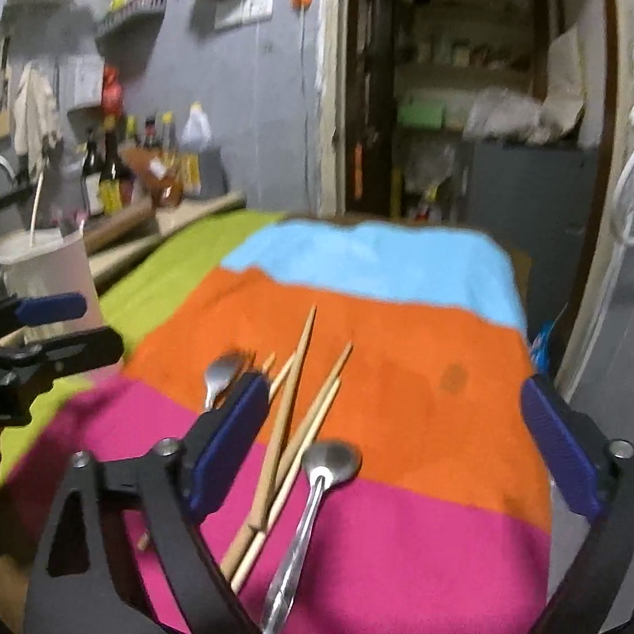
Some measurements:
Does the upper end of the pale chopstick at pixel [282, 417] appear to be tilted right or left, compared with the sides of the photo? right
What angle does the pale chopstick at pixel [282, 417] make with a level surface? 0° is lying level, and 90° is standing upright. 2°
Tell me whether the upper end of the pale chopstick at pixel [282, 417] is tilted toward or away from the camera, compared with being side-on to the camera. away
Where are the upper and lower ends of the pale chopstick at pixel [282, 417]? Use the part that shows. [315, 306] and [256, 528]
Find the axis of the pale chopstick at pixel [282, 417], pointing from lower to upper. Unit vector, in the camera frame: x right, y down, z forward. [0.16, -0.55, 0.82]
